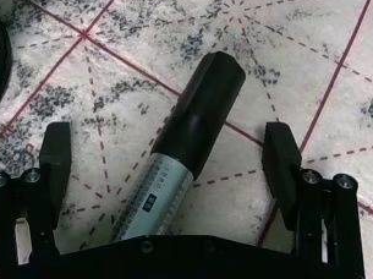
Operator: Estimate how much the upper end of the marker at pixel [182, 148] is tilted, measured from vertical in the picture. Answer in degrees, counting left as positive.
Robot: -27
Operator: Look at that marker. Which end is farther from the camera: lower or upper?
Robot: Upper.
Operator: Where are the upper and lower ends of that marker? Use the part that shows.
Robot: [229, 55] and [131, 251]
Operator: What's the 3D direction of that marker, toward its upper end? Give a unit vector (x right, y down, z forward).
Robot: [0.45, -0.85, 0.29]
